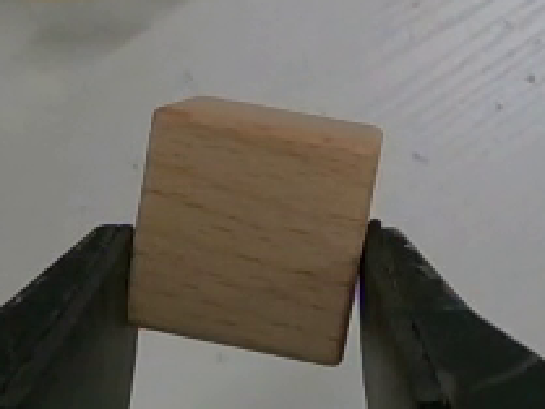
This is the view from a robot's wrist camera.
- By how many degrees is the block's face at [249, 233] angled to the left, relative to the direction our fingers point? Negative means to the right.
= 9
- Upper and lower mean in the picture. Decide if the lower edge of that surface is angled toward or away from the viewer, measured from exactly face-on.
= Away
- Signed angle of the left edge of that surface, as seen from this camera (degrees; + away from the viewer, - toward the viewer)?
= 9
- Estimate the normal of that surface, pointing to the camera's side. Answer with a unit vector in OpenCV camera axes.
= x=-0.13, y=0.17, z=-0.98
